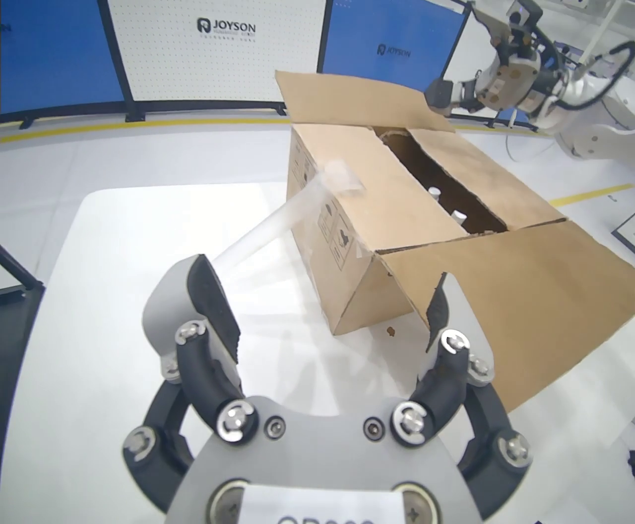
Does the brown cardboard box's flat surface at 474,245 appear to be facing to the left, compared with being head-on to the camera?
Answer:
No
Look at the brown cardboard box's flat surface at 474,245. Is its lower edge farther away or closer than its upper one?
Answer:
Closer
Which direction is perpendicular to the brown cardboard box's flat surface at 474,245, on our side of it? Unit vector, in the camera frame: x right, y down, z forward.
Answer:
(0.15, -0.64, -0.76)
